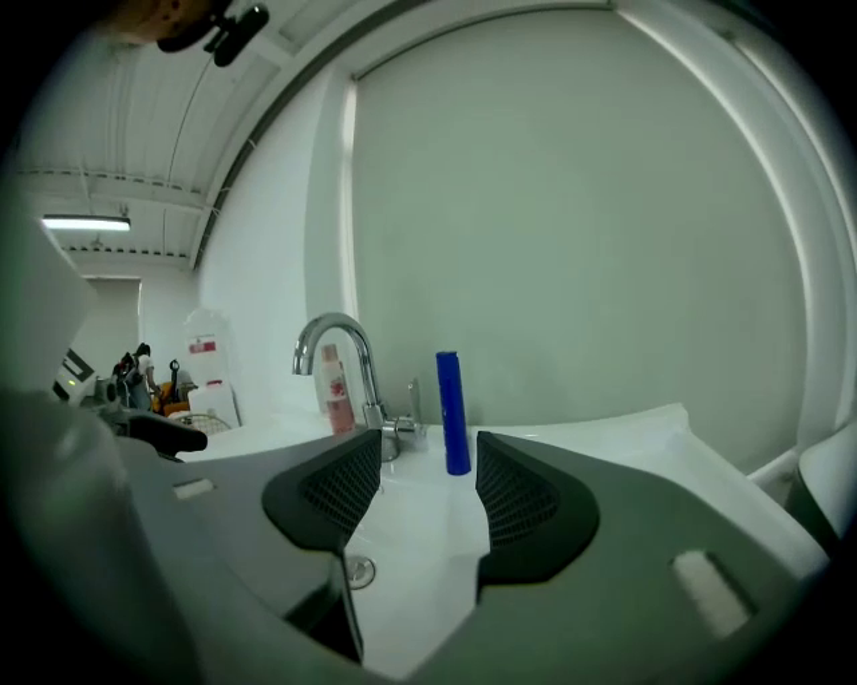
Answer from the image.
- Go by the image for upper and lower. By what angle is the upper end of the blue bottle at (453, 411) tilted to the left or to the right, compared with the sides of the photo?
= left by 7°
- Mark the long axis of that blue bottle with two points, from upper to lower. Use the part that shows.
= (446, 351) and (460, 474)
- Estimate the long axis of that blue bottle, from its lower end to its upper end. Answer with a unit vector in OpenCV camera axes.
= [-0.12, -0.99, 0.00]
